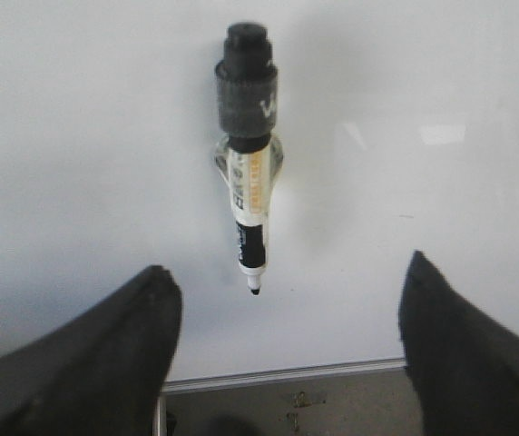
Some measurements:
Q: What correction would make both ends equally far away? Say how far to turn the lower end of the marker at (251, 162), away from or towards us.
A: turn it towards us by 42 degrees
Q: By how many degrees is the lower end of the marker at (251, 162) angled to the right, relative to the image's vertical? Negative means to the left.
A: 1
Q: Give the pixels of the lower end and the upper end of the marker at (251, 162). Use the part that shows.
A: (252, 294) and (249, 23)
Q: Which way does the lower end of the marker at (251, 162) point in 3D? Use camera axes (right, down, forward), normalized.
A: (0.00, 0.71, 0.71)
